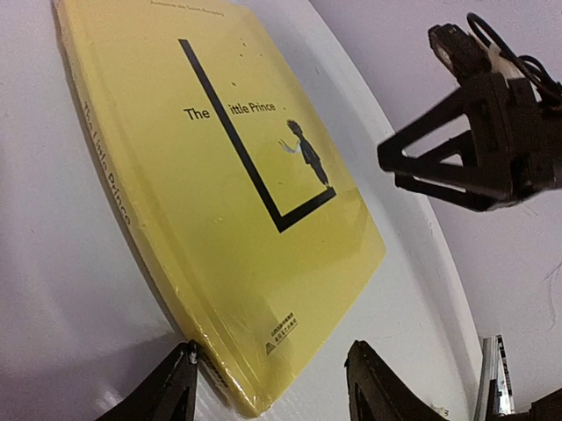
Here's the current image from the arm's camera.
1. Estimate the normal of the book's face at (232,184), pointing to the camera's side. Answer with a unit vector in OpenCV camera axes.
[0.70, -0.32, -0.64]
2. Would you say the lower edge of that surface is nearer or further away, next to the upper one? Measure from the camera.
Nearer.
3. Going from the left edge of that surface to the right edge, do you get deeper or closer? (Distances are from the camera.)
Deeper.
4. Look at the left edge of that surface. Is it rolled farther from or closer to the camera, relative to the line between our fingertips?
Closer to the camera.
